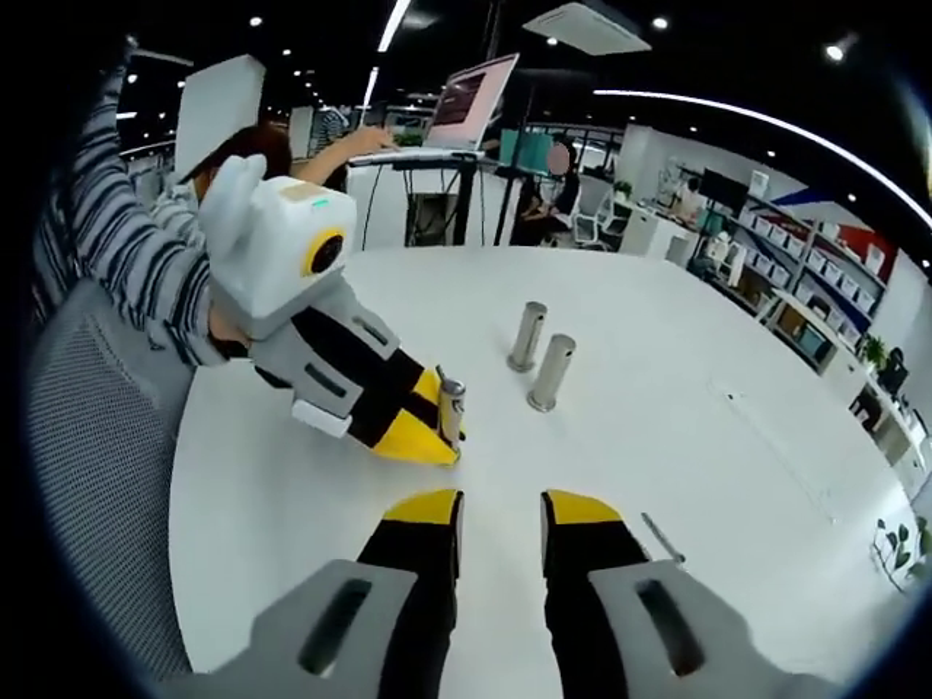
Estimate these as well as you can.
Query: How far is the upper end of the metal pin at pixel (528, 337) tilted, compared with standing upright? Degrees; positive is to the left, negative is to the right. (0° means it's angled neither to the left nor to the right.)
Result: 0
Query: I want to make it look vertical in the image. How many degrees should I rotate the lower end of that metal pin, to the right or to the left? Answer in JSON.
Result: {"turn": "right", "degrees": 16}
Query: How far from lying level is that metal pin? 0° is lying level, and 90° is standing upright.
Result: 88 deg
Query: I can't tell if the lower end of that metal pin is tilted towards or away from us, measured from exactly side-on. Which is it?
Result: Away
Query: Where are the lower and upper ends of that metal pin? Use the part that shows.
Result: (518, 371) and (537, 302)
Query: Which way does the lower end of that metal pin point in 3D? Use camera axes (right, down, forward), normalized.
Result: x=-0.12, y=0.81, z=0.58
